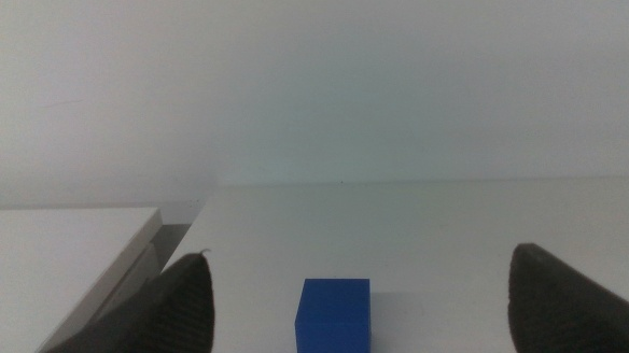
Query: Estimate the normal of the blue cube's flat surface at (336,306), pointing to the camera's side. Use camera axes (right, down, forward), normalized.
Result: [-0.09, -0.85, -0.51]
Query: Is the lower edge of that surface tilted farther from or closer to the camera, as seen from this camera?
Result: Closer
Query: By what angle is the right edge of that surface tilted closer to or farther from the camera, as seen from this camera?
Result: Closer by 6°
